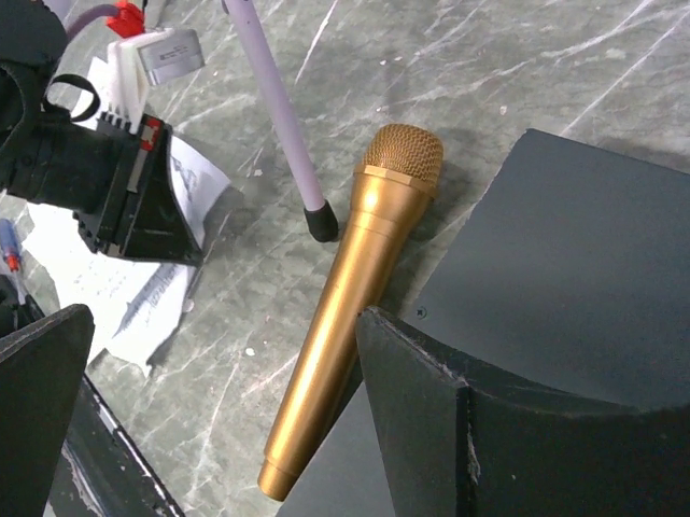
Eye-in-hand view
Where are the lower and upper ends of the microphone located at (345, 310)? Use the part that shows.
(270, 497) and (416, 127)
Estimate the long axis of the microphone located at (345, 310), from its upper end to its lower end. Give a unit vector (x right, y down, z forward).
[-0.35, 0.93, 0.05]
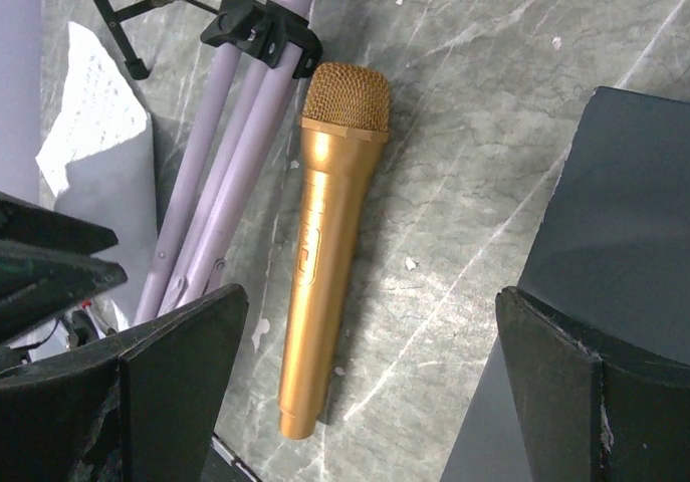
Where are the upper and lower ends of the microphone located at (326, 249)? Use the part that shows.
(358, 66) and (294, 439)
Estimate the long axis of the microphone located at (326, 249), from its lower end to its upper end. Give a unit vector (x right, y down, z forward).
[0.17, -0.92, -0.36]
